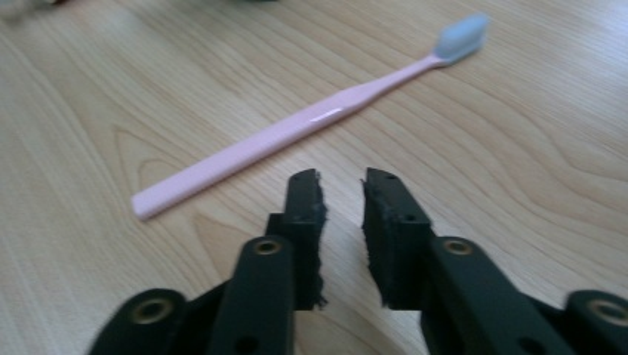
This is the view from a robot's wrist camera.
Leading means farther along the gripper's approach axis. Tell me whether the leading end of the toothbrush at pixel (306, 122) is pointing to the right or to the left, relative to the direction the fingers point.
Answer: Right.
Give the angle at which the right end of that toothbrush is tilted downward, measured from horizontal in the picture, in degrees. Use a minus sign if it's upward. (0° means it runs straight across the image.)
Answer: -27
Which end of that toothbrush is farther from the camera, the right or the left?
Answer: Right.
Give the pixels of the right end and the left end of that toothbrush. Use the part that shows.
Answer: (491, 30) and (132, 209)
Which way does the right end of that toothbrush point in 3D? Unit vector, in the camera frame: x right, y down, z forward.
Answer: (0.87, -0.47, 0.15)
